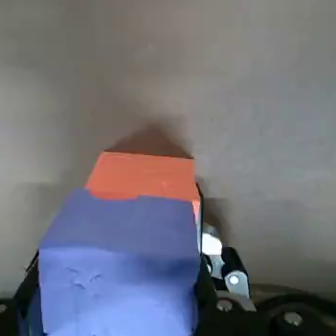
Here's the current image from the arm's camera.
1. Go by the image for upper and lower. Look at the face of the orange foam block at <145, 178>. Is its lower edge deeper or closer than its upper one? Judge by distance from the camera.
Closer
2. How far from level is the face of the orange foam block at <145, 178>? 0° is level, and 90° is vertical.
85°
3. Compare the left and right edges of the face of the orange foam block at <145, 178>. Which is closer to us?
Left
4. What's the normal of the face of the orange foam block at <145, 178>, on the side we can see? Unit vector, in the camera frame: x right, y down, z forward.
[0.10, -0.94, -0.32]
